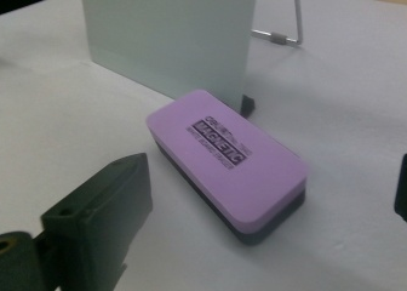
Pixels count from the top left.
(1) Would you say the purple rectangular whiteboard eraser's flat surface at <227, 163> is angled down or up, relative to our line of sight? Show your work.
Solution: Normal (right, down, forward): x=-0.21, y=-0.65, z=-0.73
Result: Up.
